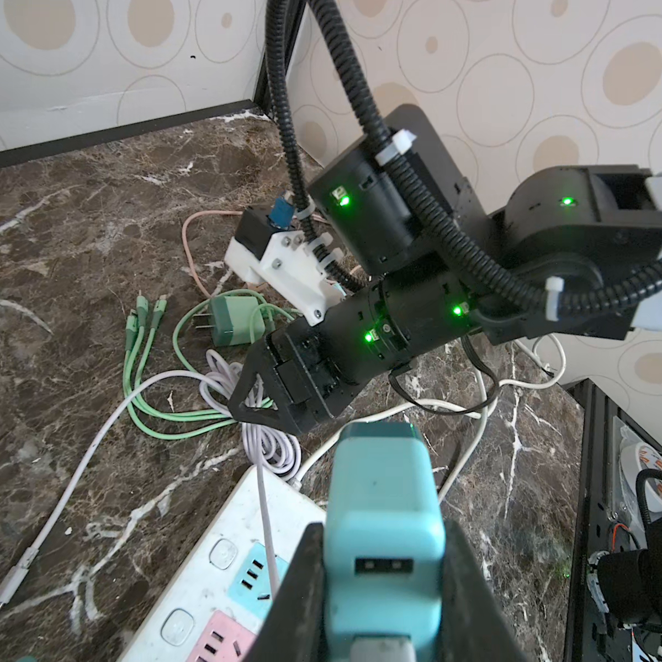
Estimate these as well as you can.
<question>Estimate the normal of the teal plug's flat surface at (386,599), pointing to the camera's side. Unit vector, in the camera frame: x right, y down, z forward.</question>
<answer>[-0.16, 0.16, -0.97]</answer>
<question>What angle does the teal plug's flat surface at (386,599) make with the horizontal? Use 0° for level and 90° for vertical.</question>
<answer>53 deg</answer>
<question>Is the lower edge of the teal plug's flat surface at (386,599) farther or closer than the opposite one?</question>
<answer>Farther</answer>
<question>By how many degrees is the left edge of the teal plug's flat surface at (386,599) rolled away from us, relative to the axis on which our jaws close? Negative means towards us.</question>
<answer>2</answer>
